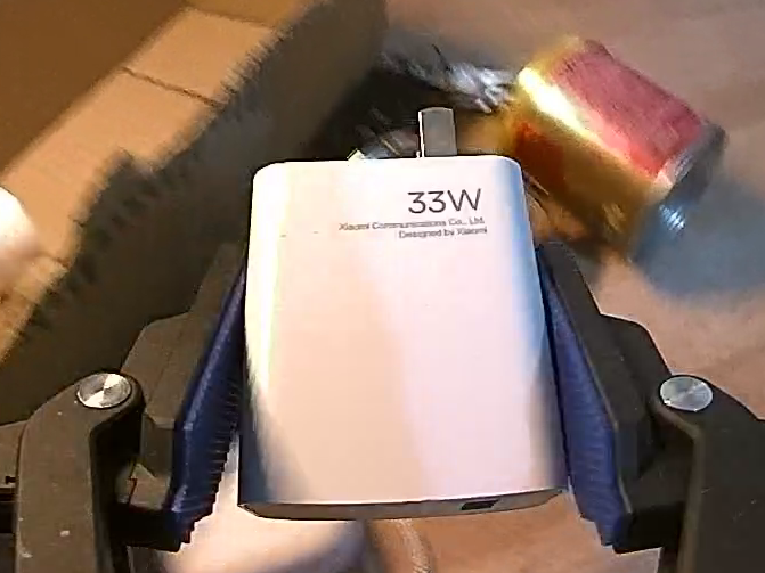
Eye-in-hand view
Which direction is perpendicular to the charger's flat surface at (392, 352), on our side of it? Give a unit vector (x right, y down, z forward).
[-0.01, -0.36, -0.93]
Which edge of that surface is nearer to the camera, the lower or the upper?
lower
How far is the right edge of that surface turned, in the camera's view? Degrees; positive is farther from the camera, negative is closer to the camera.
0
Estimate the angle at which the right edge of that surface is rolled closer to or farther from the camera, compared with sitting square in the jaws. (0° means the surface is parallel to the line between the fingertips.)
0 deg
